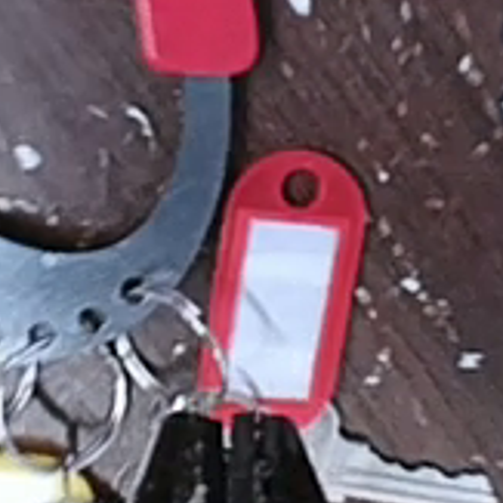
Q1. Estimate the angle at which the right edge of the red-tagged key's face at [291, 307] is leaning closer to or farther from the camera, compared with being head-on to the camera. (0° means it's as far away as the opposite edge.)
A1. 11° farther.

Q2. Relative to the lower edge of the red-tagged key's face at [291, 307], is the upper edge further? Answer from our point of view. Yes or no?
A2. No.

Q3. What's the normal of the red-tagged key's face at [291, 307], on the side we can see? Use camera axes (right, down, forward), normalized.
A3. x=0.15, y=0.29, z=-0.95

